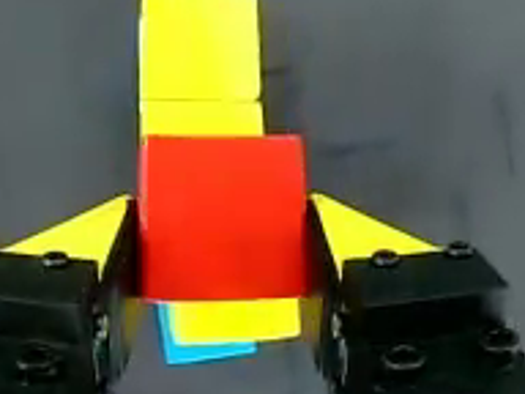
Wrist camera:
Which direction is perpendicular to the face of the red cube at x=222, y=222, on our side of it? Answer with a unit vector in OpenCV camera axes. (0.15, -0.07, -0.99)
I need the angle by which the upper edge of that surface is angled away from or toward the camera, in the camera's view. 1 degree away from the camera
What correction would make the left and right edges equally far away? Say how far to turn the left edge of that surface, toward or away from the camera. turn it 5 degrees away from the camera
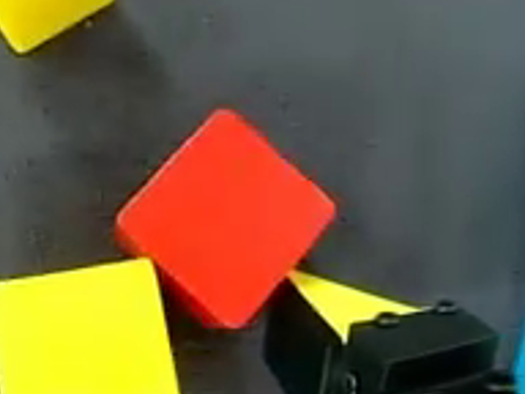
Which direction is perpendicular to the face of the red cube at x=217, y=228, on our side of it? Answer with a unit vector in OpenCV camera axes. (0.21, -0.20, -0.96)
